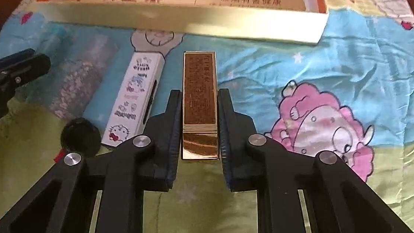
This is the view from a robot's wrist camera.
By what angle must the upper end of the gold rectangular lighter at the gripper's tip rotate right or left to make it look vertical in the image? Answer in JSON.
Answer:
{"turn": "left", "degrees": 1}
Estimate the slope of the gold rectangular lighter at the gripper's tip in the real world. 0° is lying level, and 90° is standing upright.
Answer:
1°
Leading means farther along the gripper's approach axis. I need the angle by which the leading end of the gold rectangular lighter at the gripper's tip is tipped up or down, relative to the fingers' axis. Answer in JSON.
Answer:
{"direction": "up", "degrees": 36}
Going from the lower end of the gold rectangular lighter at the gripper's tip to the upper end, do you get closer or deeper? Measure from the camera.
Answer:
deeper
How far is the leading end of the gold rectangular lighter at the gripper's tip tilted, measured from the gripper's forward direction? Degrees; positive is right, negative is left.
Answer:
1
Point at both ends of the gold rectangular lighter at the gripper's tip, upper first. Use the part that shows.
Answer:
[201, 51] and [200, 159]
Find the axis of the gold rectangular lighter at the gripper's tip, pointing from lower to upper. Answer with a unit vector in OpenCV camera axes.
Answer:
x=0.00, y=-0.94, z=0.34
